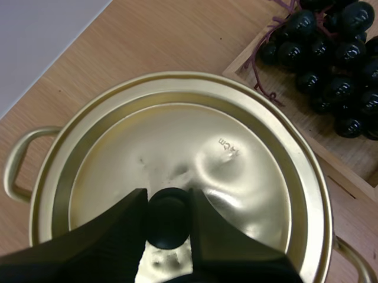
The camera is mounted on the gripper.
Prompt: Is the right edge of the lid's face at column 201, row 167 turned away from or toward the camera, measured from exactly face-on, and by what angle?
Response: Toward by 3 degrees.

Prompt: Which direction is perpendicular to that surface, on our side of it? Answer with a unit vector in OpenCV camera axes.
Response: (-0.11, -0.07, -0.99)

